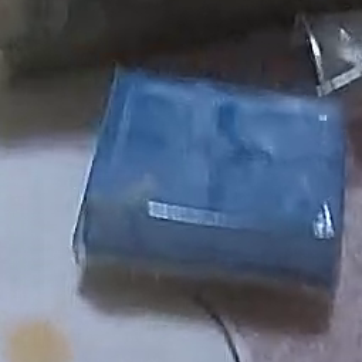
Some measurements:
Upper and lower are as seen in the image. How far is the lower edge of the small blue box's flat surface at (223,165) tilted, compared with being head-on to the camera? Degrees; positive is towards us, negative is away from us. 29
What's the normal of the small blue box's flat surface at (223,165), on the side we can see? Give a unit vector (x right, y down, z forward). x=0.07, y=-0.47, z=-0.88
